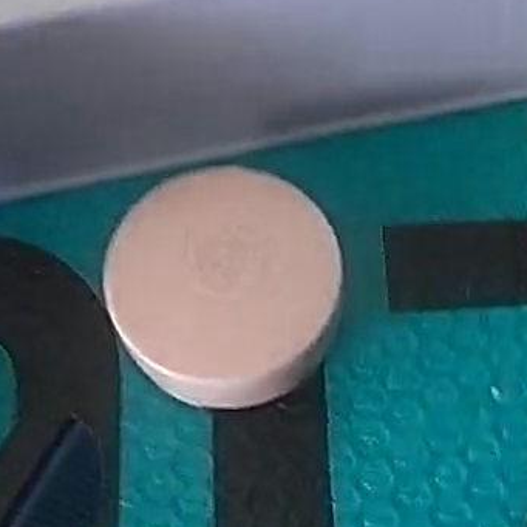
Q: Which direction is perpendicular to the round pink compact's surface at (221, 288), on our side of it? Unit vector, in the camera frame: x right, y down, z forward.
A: [-0.07, -0.42, -0.91]
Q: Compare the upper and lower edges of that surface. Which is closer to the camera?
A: lower
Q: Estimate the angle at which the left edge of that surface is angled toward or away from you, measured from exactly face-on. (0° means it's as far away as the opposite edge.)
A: away by 7°
